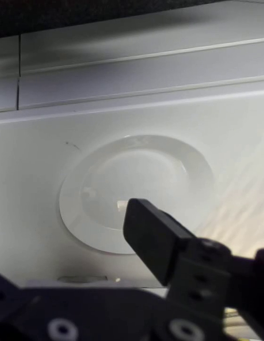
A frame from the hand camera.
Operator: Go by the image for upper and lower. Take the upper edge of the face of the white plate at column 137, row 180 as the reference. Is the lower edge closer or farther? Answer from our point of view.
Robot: Farther
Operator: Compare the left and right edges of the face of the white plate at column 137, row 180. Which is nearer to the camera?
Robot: The left edge
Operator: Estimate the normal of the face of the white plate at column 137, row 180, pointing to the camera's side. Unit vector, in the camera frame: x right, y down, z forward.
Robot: [0.25, 0.49, -0.84]
